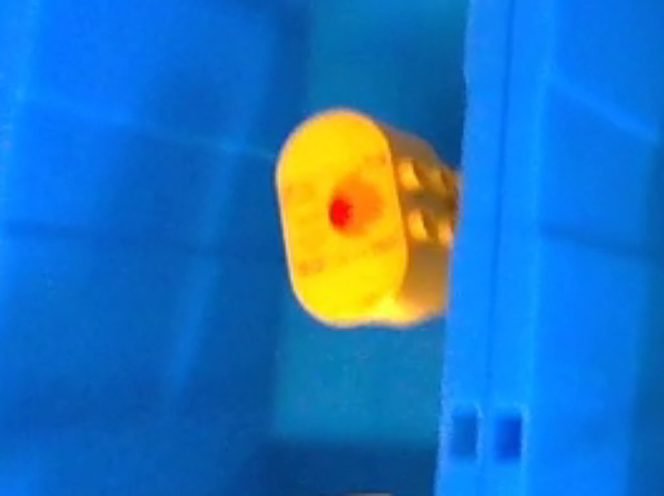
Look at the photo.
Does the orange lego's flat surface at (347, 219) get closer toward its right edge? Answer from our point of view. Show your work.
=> Normal (right, down, forward): [-0.52, -0.10, -0.85]
Result: yes
